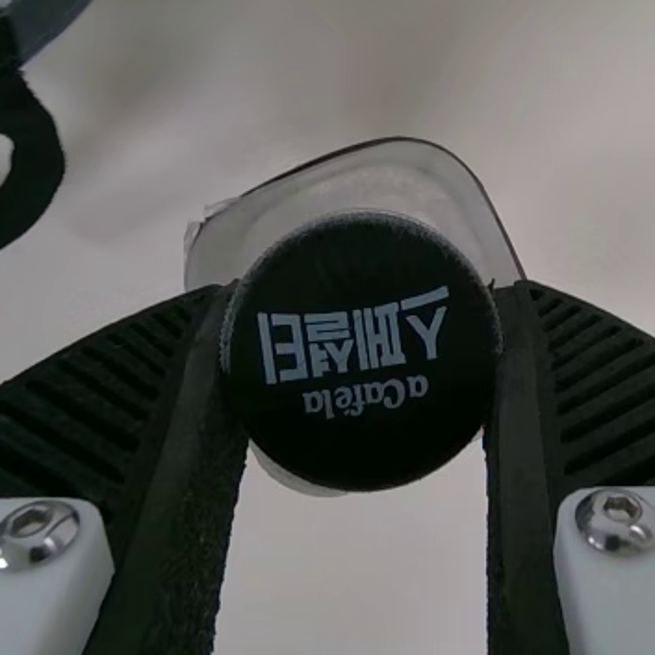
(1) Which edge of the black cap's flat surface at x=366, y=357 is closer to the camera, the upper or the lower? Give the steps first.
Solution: Normal (right, down, forward): [-0.08, 0.17, -0.98]
Result: The upper edge
